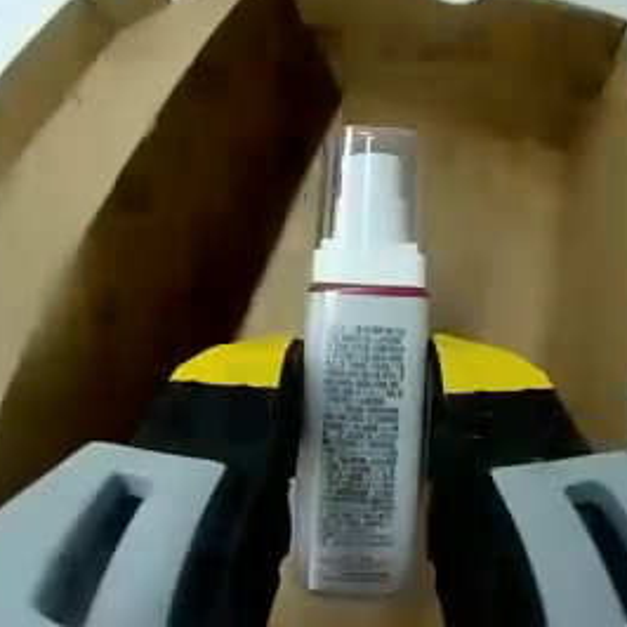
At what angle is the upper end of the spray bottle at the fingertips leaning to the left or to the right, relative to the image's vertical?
Right by 4°.

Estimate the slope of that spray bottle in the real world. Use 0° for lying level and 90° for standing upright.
10°.

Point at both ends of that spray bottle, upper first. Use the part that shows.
(377, 129) and (348, 595)

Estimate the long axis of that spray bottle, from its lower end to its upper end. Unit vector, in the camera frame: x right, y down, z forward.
[0.09, -0.99, 0.09]

